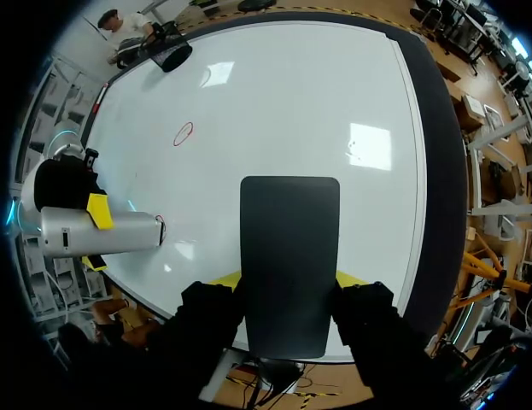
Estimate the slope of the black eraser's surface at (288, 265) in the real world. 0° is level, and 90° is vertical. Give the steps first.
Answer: Normal (right, down, forward): x=-0.11, y=-0.02, z=-0.99
Up: x=-0.22, y=-0.04, z=-0.97
Result: 7 degrees
